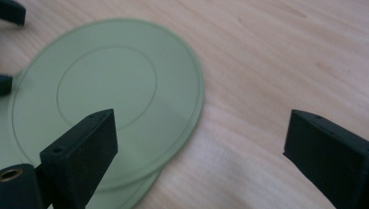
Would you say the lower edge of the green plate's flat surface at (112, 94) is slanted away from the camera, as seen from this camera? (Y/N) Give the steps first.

Normal (right, down, forward): [0.00, -0.41, -0.91]
Result: N

